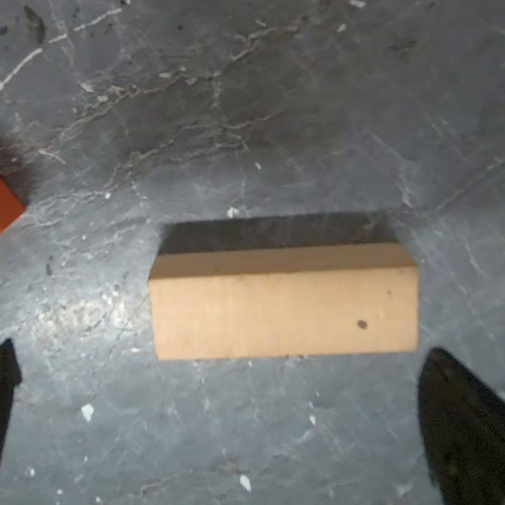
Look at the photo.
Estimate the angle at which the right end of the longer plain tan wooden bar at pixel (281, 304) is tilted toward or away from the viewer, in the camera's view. 4 degrees away
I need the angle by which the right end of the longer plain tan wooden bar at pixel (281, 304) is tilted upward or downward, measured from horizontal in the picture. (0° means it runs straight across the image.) 5 degrees up
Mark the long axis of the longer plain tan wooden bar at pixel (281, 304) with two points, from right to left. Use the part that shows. (423, 292) and (148, 315)
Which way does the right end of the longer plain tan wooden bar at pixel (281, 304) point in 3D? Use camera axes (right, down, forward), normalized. [1.00, -0.09, 0.01]
